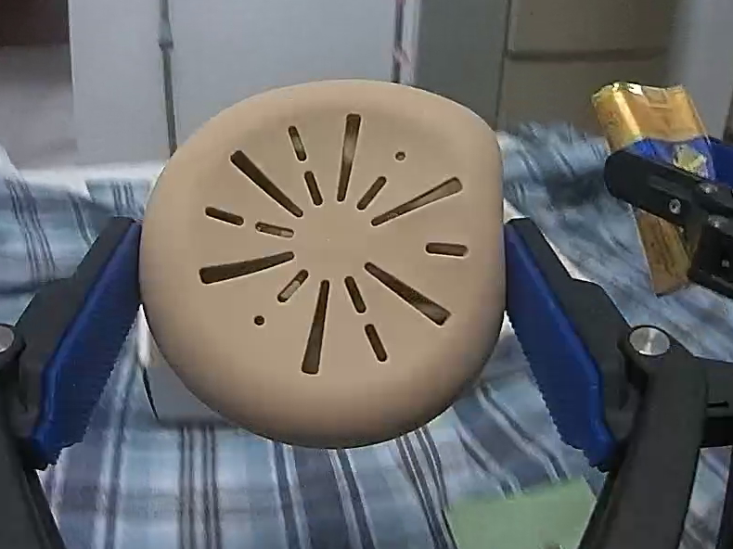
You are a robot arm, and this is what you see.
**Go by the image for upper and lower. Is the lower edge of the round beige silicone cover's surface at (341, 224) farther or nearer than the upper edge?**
Nearer

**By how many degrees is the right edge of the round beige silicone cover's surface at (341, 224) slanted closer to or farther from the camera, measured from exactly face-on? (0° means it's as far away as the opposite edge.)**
1 degree farther

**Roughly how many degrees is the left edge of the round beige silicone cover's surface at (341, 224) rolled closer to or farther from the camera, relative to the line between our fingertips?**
1 degree farther

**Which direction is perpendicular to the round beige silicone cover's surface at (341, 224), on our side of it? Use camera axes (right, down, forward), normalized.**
(0.06, -0.32, -0.95)

